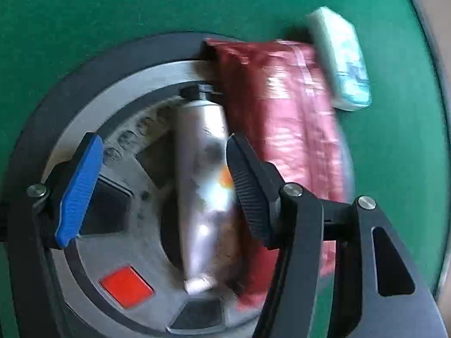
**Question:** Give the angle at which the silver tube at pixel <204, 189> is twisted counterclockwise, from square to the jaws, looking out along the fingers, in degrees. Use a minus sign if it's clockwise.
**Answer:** 5

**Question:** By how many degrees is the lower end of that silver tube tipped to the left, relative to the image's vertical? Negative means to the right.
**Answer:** -4

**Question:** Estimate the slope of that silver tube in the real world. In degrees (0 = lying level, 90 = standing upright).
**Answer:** 1 degree

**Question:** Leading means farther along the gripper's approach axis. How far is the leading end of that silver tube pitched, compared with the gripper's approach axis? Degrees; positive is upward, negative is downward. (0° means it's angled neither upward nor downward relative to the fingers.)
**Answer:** 54

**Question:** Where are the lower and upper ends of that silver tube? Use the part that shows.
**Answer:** <210, 292> and <194, 85>

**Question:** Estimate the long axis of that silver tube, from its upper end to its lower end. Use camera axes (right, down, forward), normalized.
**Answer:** (0.11, 0.99, 0.05)

